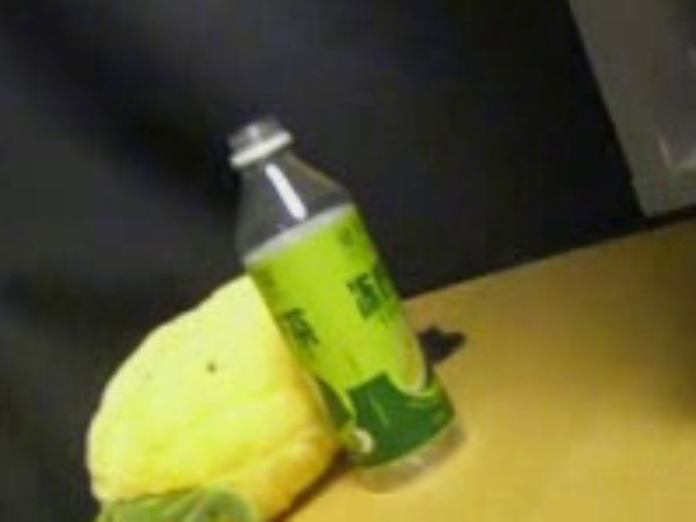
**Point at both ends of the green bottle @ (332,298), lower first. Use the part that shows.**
(428,468) and (250,125)

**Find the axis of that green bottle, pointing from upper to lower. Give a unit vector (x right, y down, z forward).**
(0.45, 0.89, 0.06)

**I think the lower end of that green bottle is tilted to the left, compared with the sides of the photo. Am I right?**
no

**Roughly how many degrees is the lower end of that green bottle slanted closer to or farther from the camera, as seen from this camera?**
farther by 5°

